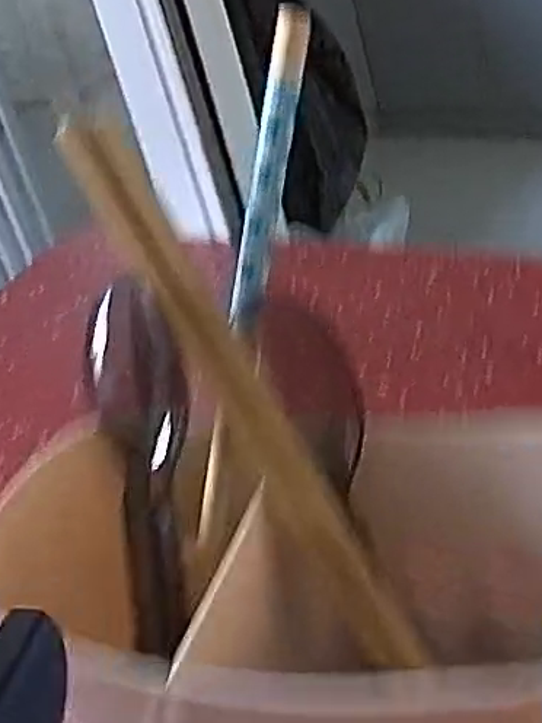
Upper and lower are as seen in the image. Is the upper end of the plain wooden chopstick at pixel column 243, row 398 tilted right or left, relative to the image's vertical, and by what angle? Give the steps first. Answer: Ends: upper column 78, row 119; lower column 413, row 674
Result: 31 degrees left
